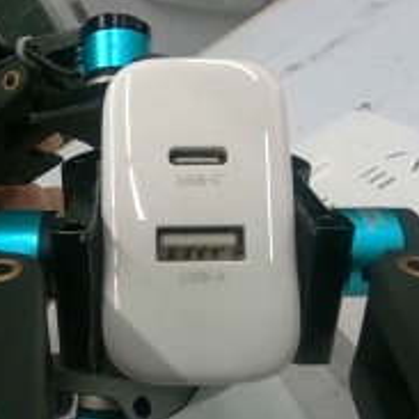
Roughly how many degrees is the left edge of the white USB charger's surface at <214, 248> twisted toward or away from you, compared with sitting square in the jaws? 5° toward me
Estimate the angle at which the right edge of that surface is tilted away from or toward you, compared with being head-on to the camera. 13° away from me
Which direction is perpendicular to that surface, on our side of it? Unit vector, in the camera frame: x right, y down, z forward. x=0.22, y=-0.14, z=-0.97
